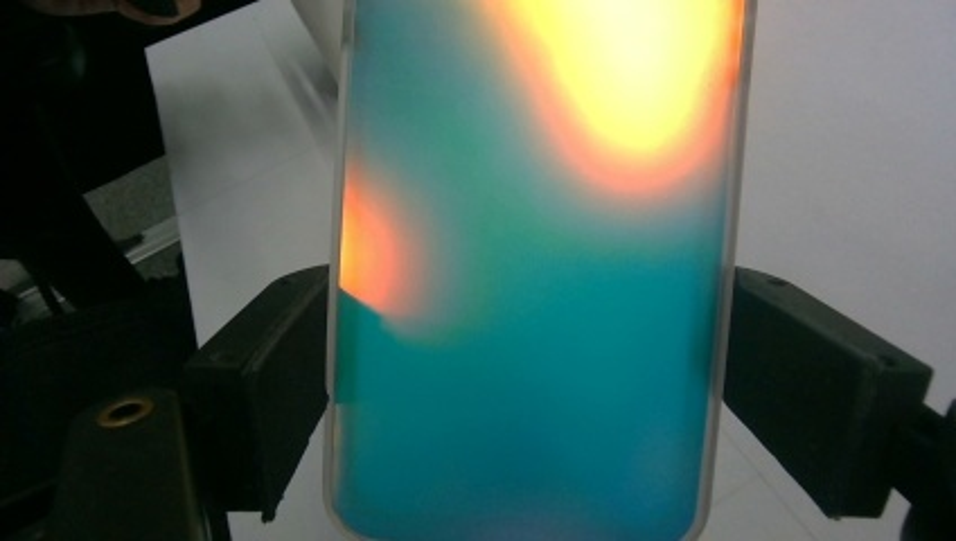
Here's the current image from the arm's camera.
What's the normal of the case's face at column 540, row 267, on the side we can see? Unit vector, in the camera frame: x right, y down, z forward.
x=-0.01, y=0.10, z=-1.00
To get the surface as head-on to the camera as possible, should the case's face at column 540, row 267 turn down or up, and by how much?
Turn it up by 5 degrees.
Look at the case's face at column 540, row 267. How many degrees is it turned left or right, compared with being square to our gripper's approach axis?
Left by 1 degree.
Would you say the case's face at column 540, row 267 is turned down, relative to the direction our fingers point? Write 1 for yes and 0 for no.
0
